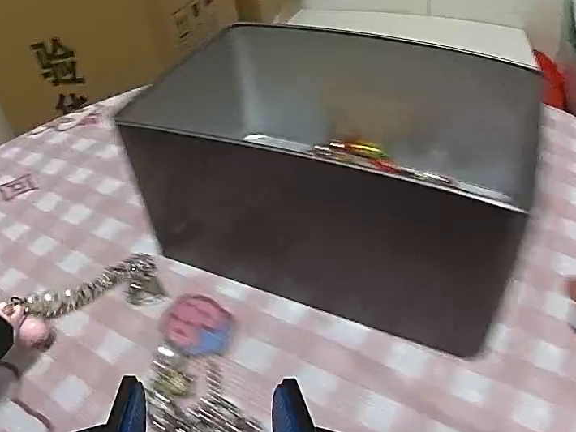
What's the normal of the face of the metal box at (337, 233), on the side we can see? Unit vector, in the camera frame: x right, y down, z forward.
(-0.42, 0.63, -0.66)

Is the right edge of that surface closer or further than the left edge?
Closer.

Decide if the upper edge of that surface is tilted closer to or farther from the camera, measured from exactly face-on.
Closer.

